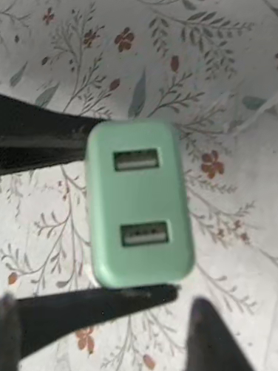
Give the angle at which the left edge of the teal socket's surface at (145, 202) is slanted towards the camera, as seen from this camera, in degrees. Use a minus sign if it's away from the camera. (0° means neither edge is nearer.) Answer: 7
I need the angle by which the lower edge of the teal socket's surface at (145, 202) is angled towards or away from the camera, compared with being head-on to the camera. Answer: Towards the camera by 7 degrees.
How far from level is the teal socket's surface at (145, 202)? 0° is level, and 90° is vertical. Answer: 46 degrees.
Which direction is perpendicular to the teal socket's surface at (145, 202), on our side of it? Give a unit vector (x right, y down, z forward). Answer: (0.11, -0.15, -0.98)
